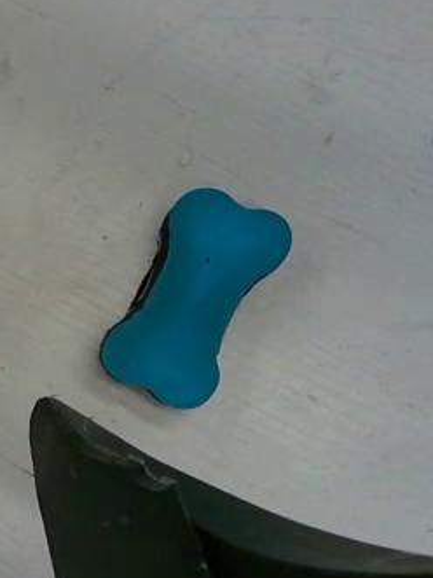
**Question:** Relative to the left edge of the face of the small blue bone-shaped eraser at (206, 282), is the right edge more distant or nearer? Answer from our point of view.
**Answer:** More distant.

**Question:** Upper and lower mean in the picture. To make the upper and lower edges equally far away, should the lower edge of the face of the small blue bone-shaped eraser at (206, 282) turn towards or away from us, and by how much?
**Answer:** Turn it away from us by 8 degrees.

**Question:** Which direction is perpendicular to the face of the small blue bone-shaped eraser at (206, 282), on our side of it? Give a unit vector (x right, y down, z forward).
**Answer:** [0.18, -0.13, -0.98]

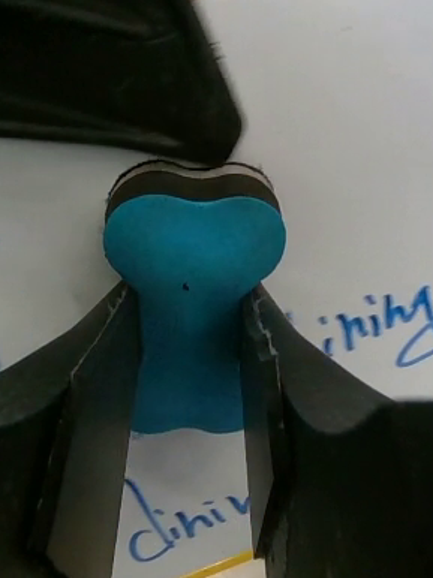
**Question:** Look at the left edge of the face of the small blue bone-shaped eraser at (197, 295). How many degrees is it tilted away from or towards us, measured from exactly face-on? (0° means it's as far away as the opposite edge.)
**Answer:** Towards by 4 degrees.

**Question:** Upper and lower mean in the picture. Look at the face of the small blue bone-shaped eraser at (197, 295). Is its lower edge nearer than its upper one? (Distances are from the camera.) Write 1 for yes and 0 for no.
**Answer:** 0

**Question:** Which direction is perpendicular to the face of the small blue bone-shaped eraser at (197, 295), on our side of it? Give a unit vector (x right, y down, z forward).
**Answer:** [0.08, 0.59, -0.80]

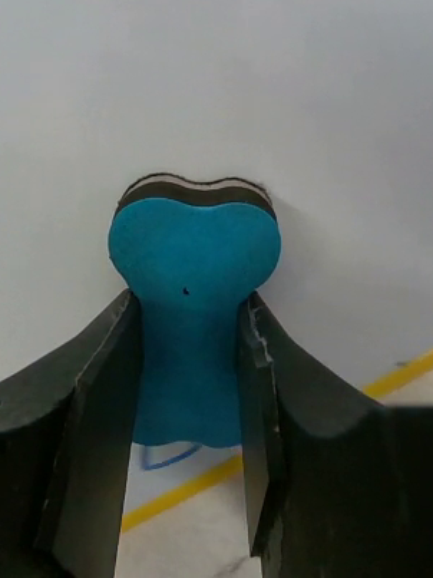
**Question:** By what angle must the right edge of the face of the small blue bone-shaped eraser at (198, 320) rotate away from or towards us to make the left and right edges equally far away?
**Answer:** Turn it towards us by 1 degree.

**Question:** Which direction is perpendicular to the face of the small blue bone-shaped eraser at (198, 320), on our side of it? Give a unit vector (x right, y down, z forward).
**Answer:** [0.04, 0.48, -0.88]

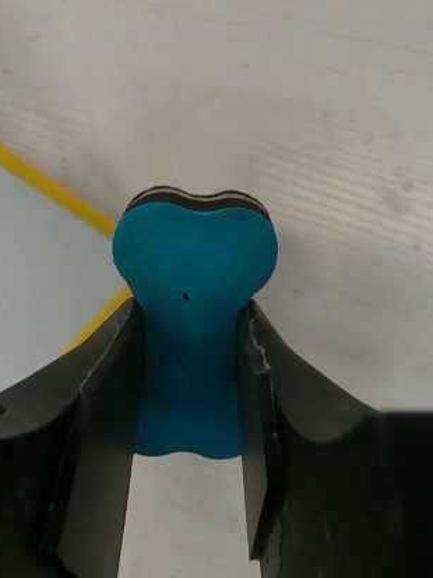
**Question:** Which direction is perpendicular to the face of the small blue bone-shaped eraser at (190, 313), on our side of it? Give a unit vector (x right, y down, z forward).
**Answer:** [0.03, 0.37, -0.93]

